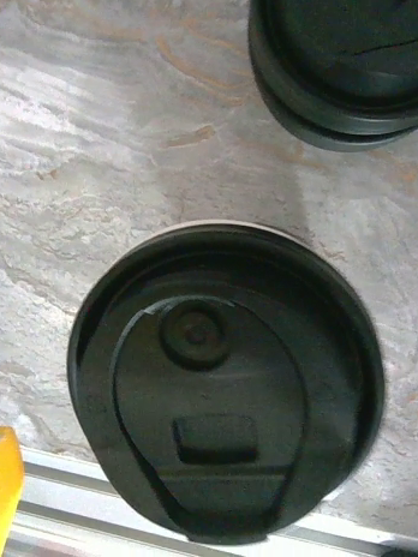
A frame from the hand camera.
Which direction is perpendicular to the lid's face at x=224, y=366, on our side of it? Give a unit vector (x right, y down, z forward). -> (-0.19, 0.24, -0.95)
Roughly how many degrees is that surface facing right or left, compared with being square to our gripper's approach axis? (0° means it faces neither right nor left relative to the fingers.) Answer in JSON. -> {"direction": "left", "degrees": 10}
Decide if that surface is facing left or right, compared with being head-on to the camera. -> left
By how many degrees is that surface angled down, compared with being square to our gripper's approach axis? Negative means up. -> -13
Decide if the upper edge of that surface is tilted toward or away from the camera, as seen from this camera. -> toward
